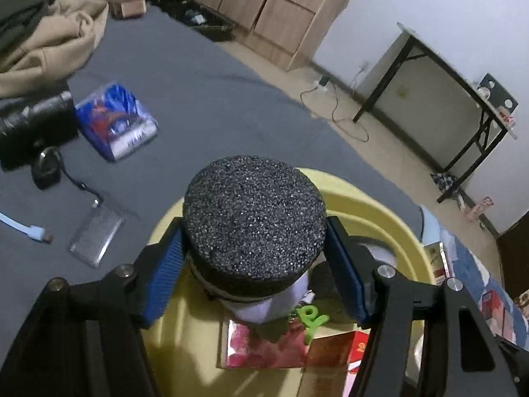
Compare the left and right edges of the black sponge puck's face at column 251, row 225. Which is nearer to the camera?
The left edge.
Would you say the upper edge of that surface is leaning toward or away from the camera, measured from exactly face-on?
Away from the camera.
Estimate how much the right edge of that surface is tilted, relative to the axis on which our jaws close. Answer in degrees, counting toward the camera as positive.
-8
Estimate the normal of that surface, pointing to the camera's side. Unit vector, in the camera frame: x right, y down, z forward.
(0.20, -0.48, -0.85)
